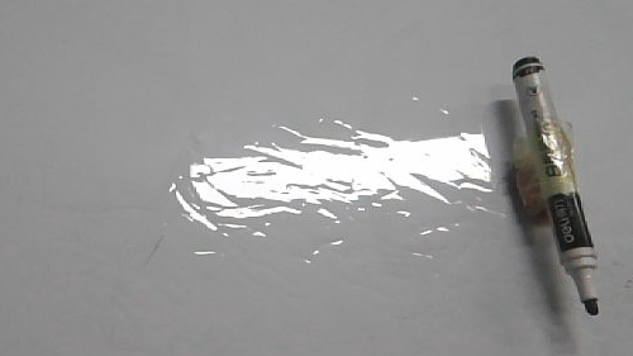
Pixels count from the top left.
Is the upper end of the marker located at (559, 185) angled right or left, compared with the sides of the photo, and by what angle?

left by 15°

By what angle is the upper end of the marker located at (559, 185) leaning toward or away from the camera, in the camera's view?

away by 23°

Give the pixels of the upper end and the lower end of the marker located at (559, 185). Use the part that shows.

(524, 57) and (594, 314)

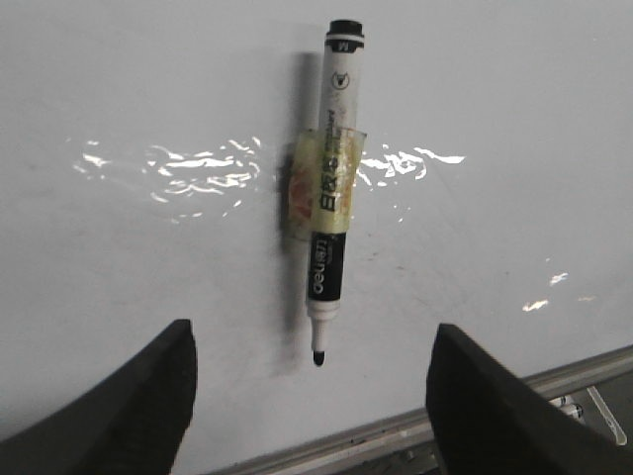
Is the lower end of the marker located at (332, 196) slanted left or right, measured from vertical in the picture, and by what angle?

left by 5°

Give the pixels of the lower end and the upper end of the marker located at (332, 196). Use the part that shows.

(319, 365) and (347, 20)

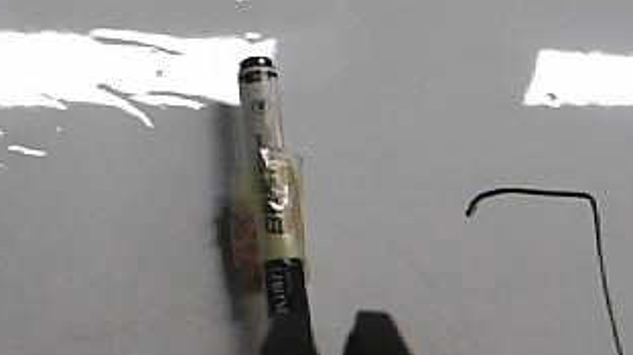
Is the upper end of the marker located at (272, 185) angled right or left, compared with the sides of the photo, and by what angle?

left by 8°

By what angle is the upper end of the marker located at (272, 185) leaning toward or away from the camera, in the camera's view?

away by 20°

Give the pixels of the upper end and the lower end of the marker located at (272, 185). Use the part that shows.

(253, 57) and (291, 315)

